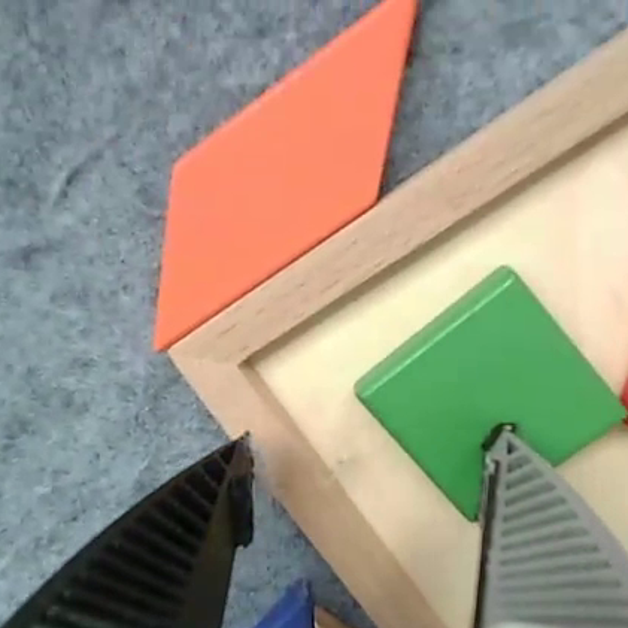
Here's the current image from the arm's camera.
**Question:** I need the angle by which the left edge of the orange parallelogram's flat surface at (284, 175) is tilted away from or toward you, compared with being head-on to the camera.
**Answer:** Away from me by 6 degrees.

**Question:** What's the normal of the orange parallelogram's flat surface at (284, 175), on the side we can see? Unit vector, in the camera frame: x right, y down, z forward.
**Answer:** [-0.06, 0.22, -0.97]

